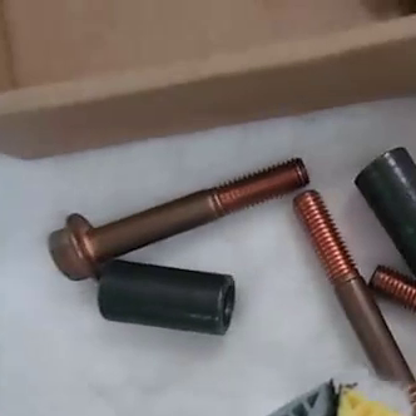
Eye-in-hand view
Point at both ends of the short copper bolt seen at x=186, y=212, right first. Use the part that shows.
x=306, y=171 and x=52, y=258
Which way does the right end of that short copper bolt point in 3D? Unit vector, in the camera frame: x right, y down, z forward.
x=0.94, y=-0.35, z=-0.04
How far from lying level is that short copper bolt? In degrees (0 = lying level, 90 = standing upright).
6 degrees.
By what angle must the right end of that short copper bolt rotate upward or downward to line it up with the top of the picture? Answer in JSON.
{"turn": "down", "degrees": 19}
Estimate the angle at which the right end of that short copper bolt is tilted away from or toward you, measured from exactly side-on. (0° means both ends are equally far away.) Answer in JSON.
{"direction": "toward", "degrees": 5}
